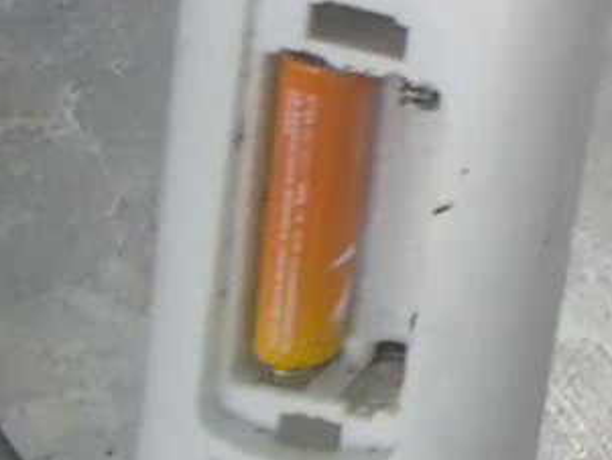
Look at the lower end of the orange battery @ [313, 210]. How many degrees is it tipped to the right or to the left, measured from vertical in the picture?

left by 5 degrees

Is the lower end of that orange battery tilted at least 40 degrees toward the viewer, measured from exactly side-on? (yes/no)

no

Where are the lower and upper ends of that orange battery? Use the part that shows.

[298, 372] and [328, 53]

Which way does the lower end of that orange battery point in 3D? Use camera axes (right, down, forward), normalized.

[-0.02, 0.85, 0.53]

